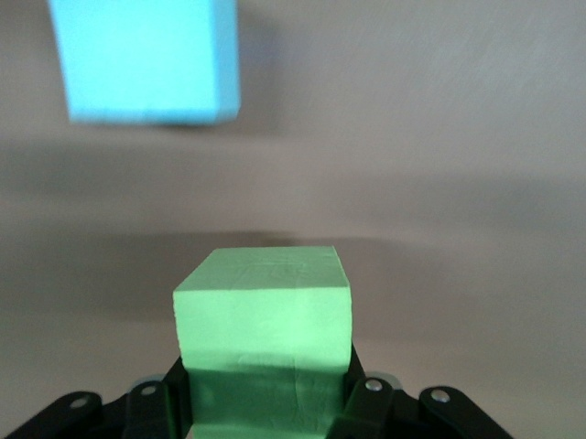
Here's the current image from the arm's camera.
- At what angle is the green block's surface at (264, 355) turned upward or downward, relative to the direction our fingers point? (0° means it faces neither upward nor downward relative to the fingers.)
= 3 degrees downward.
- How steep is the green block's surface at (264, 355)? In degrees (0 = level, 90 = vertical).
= 8 degrees.
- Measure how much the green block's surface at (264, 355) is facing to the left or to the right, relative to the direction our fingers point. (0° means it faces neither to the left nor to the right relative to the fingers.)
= 2 degrees to the left.
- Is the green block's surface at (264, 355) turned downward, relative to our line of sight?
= Yes.
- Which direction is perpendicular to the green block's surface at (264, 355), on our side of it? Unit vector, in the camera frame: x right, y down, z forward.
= (-0.03, 0.17, -0.98)
